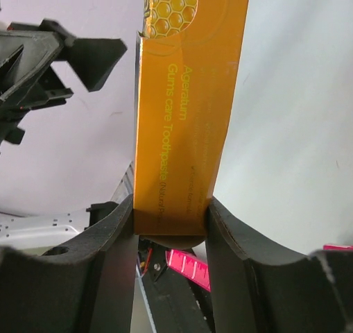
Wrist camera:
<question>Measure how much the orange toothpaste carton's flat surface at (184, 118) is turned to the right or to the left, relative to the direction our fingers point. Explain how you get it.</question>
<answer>Normal (right, down, forward): [0.11, 0.33, -0.94]
Fingers: [0.00, -0.77, 0.64]
Result: To the right by 7 deg</answer>
